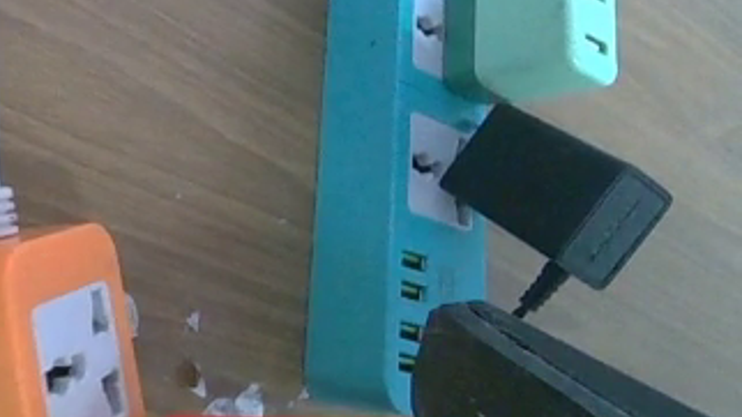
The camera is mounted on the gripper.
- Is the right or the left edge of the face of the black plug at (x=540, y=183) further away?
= The left edge.
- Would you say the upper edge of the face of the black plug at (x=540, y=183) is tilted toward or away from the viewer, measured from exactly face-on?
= Away from the viewer.
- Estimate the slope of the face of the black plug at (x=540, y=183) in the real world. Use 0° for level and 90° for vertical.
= 87 degrees.
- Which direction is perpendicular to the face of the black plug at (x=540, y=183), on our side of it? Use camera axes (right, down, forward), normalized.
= x=-0.64, y=-0.32, z=-0.70
